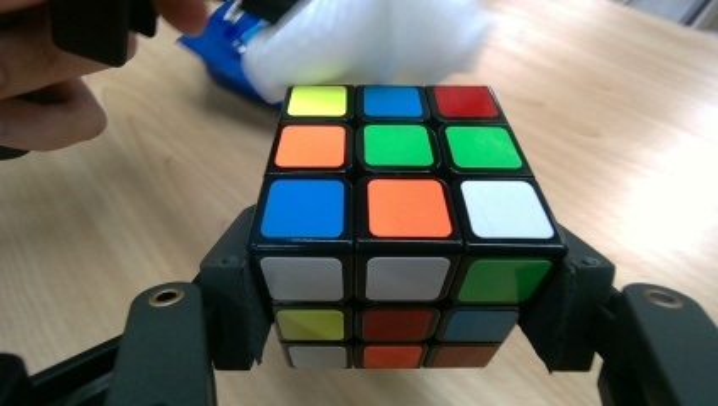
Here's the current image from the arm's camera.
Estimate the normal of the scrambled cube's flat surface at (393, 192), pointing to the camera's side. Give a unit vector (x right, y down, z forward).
[0.02, -0.64, -0.77]
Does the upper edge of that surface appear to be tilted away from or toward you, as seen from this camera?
Away
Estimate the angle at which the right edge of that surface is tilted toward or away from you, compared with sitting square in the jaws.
0 degrees
